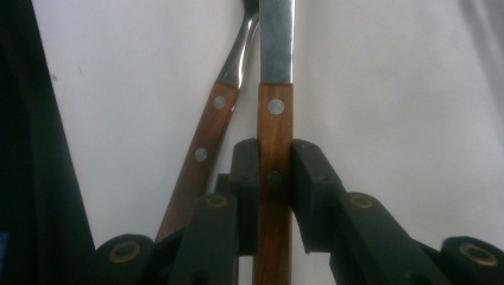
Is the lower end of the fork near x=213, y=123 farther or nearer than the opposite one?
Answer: nearer
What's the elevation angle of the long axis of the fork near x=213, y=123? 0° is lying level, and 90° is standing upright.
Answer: 2 deg
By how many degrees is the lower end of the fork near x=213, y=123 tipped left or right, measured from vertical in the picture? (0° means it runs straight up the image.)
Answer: left by 21 deg
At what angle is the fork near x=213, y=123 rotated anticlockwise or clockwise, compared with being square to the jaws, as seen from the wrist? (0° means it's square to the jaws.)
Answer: clockwise by 21 deg
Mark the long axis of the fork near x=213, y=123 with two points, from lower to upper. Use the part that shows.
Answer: x=168, y=243 and x=259, y=1
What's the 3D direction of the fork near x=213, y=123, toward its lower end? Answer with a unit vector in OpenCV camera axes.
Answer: x=-0.33, y=0.94, z=-0.12
